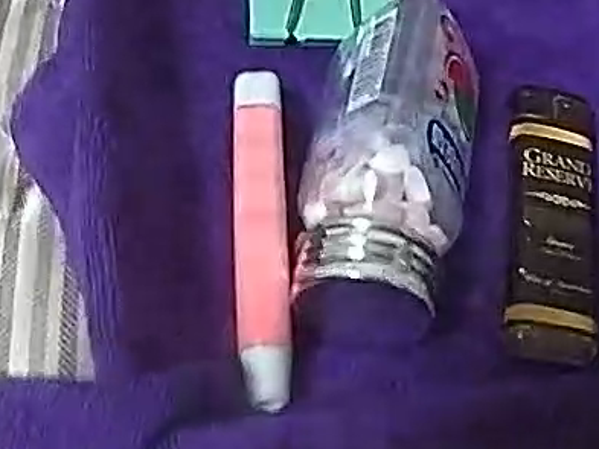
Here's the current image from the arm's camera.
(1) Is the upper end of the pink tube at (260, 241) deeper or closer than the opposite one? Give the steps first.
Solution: Ends: upper (256, 72); lower (267, 410)
Axis, lower to upper (right, down, forward): (-0.05, -0.85, 0.52)
Result: deeper
